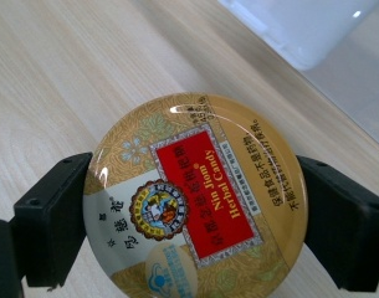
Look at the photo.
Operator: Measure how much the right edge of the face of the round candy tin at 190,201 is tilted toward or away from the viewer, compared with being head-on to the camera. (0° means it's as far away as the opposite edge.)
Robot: Away by 4°.
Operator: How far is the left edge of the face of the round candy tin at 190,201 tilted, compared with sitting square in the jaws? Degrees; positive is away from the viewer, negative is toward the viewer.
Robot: 2
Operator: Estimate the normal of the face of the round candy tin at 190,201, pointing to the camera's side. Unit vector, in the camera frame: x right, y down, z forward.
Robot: x=0.06, y=-0.23, z=-0.97
